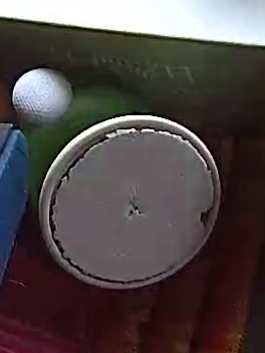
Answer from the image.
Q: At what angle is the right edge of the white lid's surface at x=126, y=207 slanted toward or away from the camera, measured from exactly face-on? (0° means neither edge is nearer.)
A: 13° away
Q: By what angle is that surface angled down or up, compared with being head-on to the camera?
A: 22° down
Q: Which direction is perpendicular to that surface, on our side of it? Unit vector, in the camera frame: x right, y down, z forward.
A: x=0.21, y=0.32, z=-0.92
